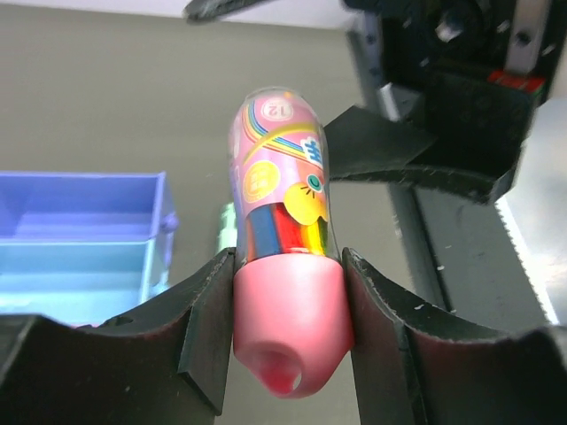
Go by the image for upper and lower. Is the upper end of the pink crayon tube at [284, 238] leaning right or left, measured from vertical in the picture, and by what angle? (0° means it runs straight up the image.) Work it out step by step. Ends: upper [271, 88]; lower [298, 397]
Result: 5° left
